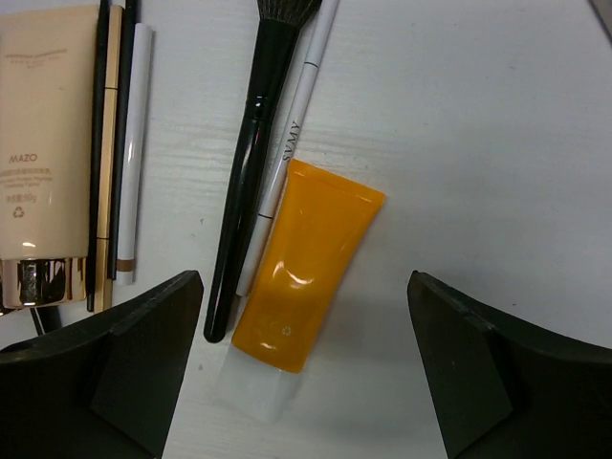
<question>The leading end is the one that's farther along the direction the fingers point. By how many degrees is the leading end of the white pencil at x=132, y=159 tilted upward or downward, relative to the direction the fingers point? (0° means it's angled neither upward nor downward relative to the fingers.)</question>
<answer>up by 44°</answer>
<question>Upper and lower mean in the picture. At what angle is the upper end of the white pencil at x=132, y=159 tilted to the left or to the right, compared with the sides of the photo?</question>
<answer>right by 4°</answer>
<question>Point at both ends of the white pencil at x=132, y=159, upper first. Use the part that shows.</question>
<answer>x=143, y=24 and x=123, y=284</answer>
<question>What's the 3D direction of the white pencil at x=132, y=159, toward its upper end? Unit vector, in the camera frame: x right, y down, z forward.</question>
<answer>x=0.10, y=-0.99, z=-0.06</answer>
